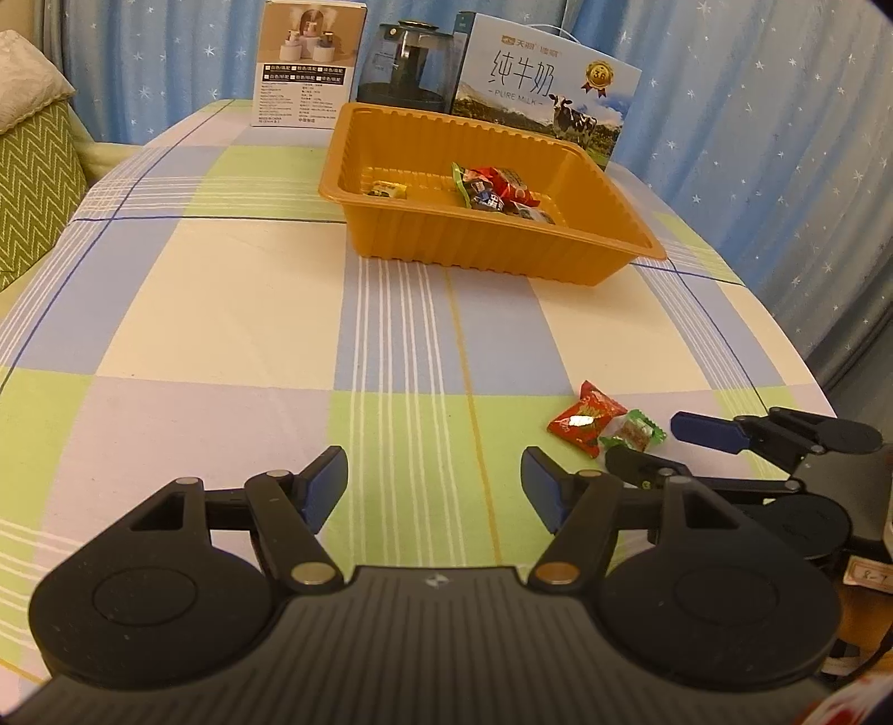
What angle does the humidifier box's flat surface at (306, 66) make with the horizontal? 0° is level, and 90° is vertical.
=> 87 degrees.
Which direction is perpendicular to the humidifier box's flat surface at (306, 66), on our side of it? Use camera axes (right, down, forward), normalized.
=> (0.22, 0.73, -0.65)
